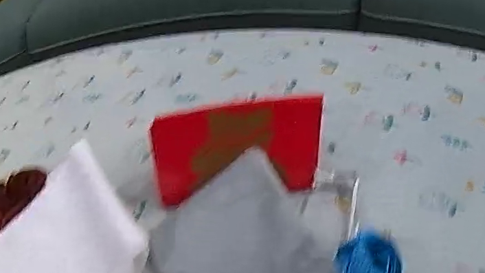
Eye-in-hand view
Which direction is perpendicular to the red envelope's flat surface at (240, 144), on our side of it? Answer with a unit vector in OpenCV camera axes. x=-0.08, y=0.21, z=-0.97
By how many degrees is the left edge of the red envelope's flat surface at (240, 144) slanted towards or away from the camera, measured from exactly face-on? away by 5 degrees
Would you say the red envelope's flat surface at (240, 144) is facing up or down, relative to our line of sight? down
